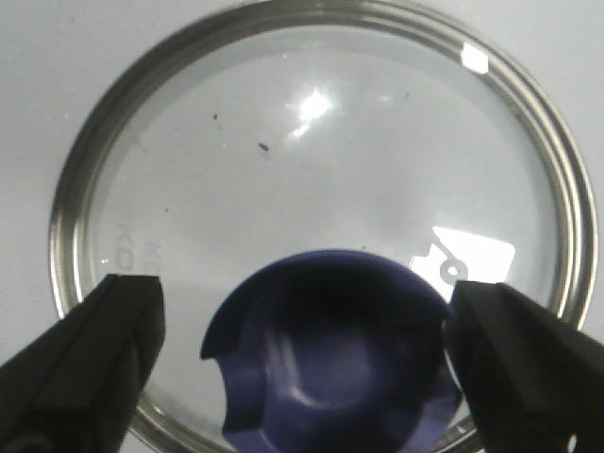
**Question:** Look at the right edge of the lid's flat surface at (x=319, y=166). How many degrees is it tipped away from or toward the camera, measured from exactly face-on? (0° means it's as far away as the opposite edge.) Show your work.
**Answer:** Normal (right, down, forward): [0.00, 0.32, -0.95]
Result: Away from the camera by 2°

